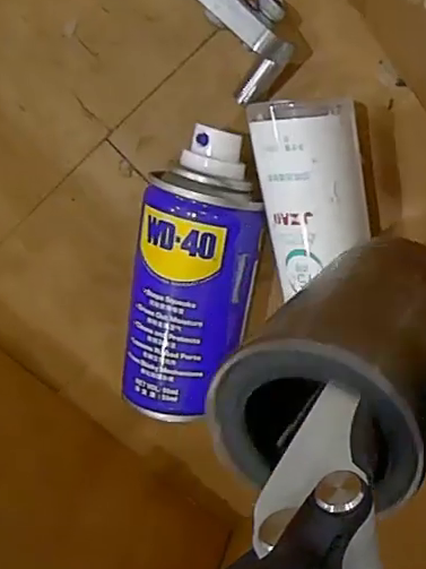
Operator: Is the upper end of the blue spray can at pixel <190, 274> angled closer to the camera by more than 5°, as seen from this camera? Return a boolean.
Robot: true
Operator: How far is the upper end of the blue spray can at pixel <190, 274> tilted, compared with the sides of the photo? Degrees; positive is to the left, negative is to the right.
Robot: -11
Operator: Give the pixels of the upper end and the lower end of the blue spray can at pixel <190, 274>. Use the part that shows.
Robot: <218, 128> and <163, 420>
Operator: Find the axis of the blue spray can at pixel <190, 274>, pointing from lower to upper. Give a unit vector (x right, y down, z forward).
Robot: [0.19, -0.94, -0.29]
